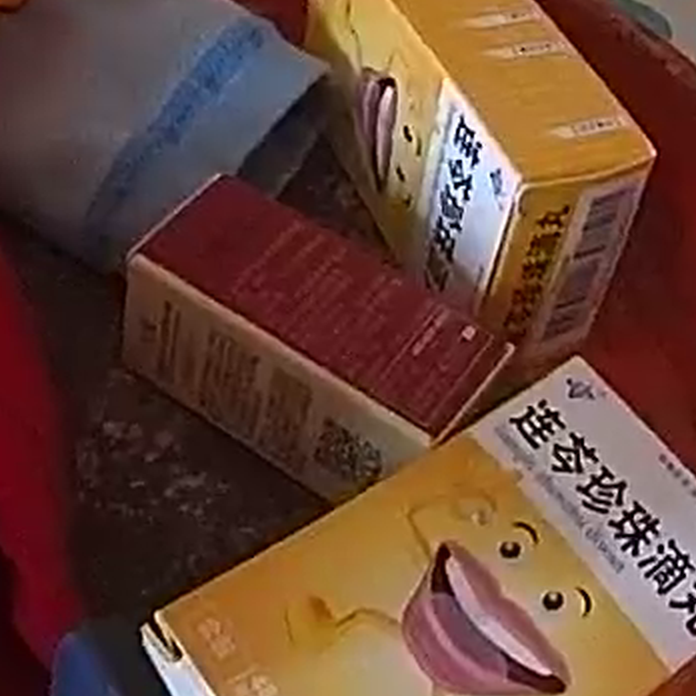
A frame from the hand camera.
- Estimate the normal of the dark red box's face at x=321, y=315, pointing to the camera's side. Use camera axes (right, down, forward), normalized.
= [0.16, -0.65, -0.75]
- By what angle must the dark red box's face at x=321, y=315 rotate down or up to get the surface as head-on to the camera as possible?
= Turn it down by 42°
